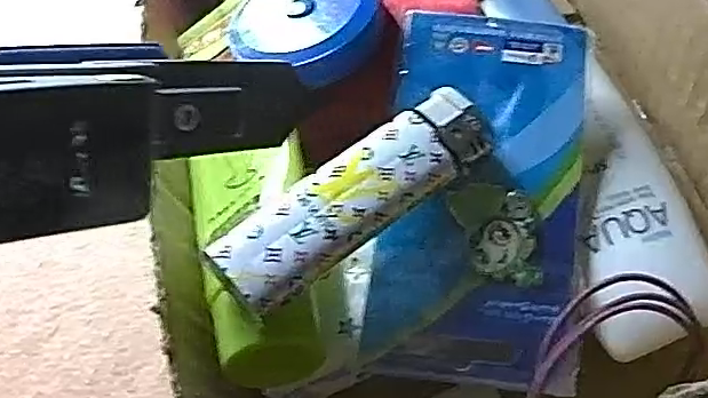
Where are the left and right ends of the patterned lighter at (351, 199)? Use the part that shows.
(226, 287) and (478, 112)
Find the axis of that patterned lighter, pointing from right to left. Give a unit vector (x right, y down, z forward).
x=-0.77, y=0.53, z=-0.35
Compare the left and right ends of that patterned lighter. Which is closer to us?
left
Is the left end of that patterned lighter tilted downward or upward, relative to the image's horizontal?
down
